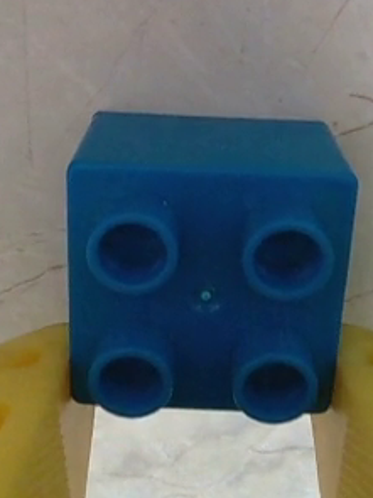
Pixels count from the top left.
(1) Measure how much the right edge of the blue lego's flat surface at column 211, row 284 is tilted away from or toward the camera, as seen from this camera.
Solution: 2 degrees away from the camera
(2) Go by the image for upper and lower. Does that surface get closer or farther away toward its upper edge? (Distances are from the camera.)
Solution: closer
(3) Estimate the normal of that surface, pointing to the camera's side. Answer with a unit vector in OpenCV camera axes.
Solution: (0.00, 0.42, -0.91)
